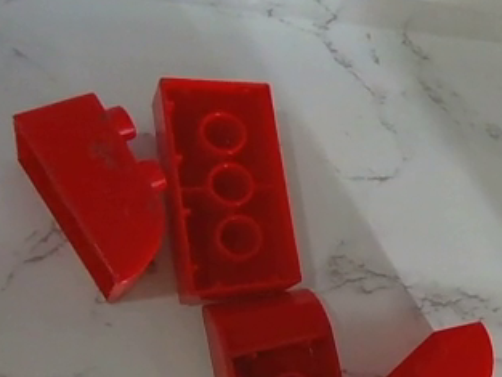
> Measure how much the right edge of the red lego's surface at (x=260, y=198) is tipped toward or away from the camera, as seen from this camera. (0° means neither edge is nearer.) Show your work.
Normal (right, down, forward): x=0.15, y=-0.31, z=-0.94
Result: Away from the camera by 10 degrees.
